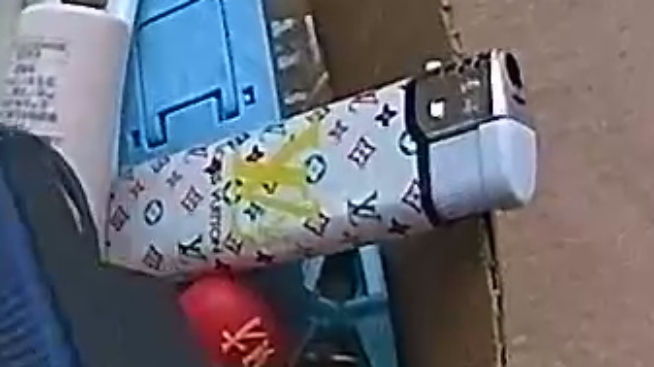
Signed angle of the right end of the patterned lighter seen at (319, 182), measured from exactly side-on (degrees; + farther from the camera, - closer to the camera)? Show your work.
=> Ends: right (531, 113); left (102, 240)
Axis, left to right (right, down, forward): (0.80, -0.21, -0.57)
Result: -36
